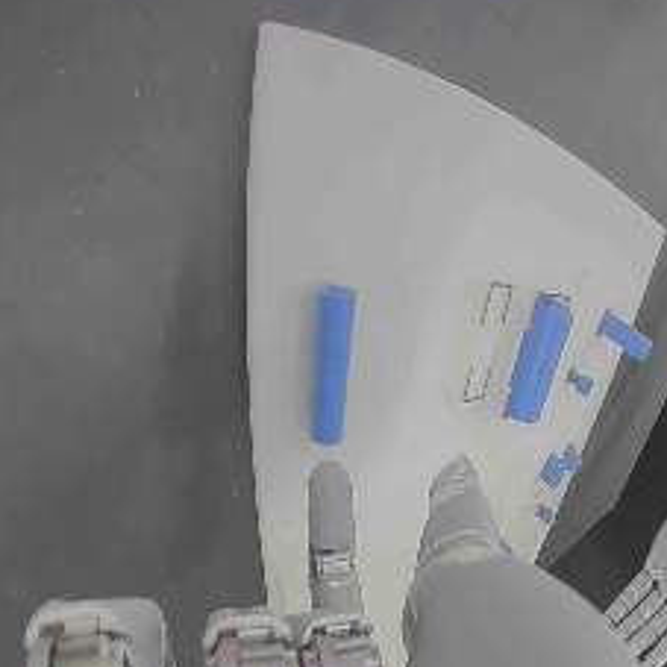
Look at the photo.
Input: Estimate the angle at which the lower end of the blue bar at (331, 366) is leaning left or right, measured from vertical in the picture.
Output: 4 degrees left
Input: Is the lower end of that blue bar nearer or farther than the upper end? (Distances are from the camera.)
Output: Farther
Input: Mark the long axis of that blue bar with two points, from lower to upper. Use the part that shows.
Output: (327, 445) and (337, 285)
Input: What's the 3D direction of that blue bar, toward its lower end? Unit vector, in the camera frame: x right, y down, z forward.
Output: [-0.08, 0.94, 0.34]
